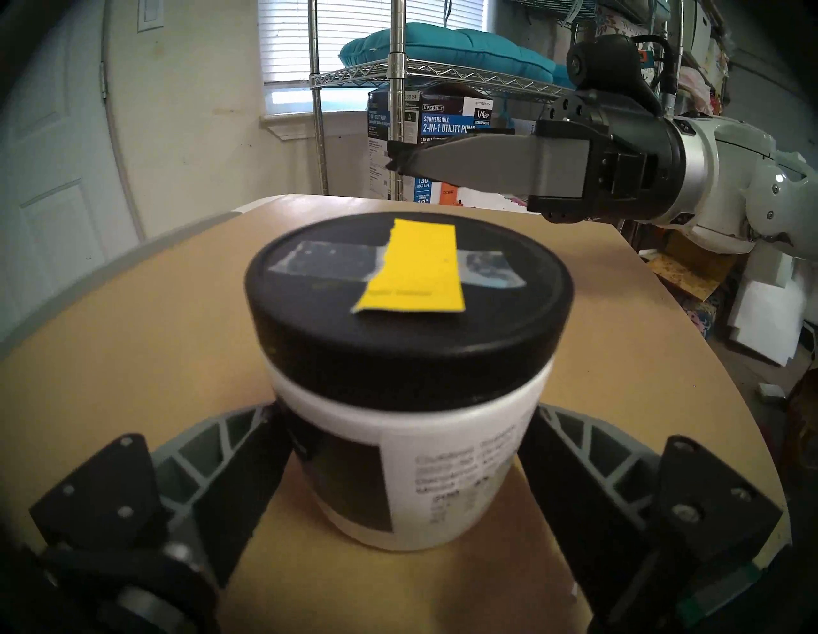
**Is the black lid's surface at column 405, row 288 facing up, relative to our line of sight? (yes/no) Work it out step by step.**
Normal (right, down, forward): x=0.04, y=-0.79, z=-0.61
Result: Yes.

